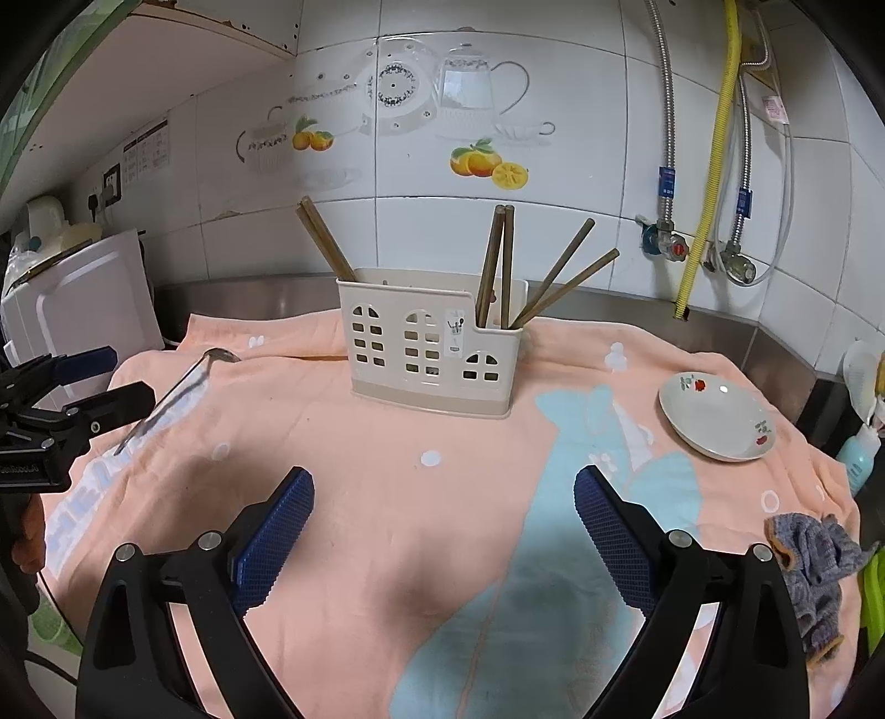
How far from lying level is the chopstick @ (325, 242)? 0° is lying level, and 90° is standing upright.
64 deg
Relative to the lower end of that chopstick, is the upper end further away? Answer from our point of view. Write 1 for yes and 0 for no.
0
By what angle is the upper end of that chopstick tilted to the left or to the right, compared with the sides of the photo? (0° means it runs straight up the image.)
left by 32 deg
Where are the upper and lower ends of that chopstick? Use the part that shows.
(299, 199) and (351, 284)
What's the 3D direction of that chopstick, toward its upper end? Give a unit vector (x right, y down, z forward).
x=-0.36, y=-0.68, z=-0.64
